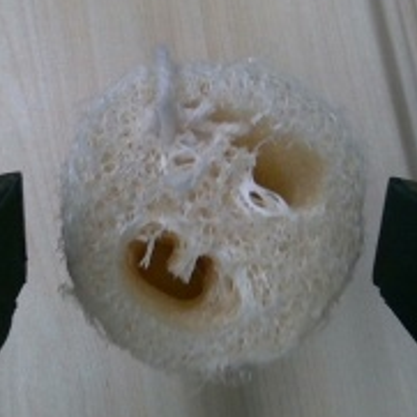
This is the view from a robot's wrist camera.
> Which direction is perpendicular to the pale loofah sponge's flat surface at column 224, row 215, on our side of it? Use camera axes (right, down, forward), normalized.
x=0.12, y=0.14, z=-0.98
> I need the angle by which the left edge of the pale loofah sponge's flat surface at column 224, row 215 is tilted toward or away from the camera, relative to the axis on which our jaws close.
0 degrees
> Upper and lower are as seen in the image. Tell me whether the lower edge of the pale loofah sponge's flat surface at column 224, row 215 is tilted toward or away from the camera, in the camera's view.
away from the camera
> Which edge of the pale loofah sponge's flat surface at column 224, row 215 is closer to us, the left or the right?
the left edge
